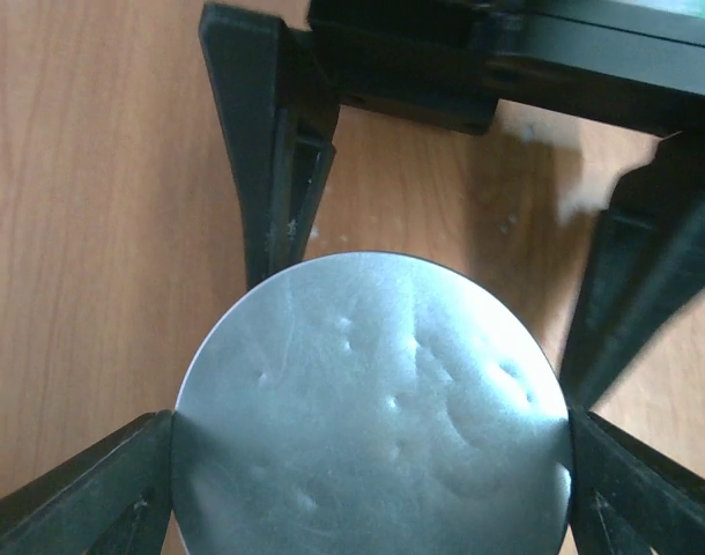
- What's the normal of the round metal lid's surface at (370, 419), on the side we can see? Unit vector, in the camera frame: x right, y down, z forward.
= (-0.09, -0.23, -0.97)
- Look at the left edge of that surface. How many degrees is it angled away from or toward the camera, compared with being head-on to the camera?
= 3° away
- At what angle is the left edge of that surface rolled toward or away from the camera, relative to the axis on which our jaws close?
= 3° away
